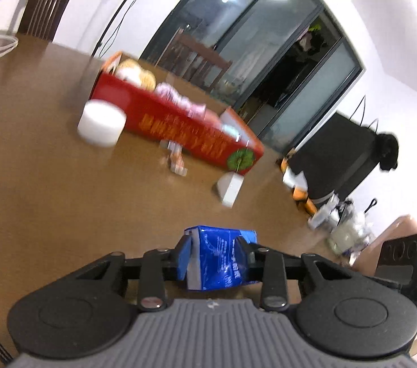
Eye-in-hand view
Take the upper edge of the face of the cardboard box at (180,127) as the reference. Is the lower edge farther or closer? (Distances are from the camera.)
farther
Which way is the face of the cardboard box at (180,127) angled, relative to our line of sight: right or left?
right
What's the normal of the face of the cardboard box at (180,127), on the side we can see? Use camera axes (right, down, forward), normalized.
x=0.24, y=0.68, z=-0.70
